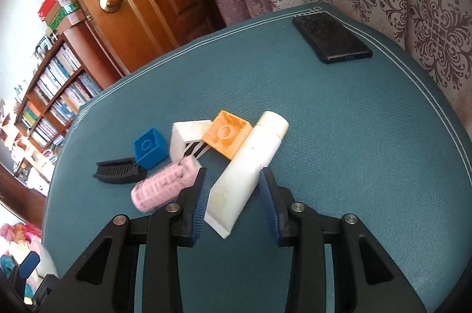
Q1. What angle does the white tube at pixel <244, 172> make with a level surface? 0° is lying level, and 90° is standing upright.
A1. 11 degrees

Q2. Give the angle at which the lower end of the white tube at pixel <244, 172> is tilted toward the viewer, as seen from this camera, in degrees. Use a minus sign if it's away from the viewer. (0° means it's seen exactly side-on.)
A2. 0

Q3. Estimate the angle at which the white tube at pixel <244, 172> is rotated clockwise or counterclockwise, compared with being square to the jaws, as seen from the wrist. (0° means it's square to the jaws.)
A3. Clockwise by 33 degrees

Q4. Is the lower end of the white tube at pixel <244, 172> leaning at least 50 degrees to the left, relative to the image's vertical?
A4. Nope

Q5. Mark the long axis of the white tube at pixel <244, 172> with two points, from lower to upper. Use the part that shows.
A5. <209, 230> and <277, 113>

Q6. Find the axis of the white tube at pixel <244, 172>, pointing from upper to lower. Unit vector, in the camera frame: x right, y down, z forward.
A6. [-0.50, 0.86, -0.06]

